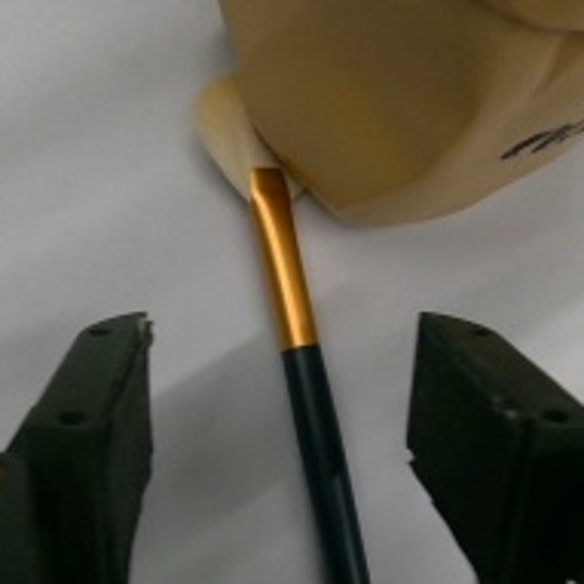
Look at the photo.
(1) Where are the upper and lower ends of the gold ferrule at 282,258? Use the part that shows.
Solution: 263,167 and 299,346
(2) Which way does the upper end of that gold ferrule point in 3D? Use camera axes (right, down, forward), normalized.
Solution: [-0.20, -0.97, 0.17]
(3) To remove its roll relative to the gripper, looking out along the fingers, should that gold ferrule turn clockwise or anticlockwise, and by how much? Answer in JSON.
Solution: {"turn": "clockwise", "degrees": 12}
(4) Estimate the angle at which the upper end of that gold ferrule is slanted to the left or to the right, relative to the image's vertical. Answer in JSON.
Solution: {"direction": "left", "degrees": 11}
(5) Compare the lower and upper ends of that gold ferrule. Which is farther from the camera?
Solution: The upper end
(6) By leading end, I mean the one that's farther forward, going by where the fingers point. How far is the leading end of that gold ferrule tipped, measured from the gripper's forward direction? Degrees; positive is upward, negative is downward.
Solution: 68
